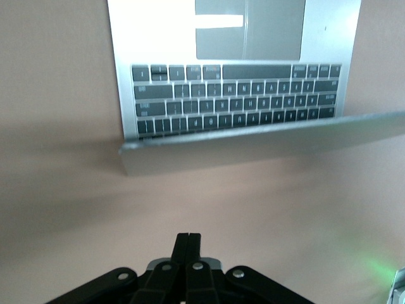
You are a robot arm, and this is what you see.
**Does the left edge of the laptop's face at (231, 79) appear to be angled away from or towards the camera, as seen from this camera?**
towards

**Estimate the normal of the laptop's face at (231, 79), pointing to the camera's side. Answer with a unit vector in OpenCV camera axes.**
(0.31, 0.29, -0.90)

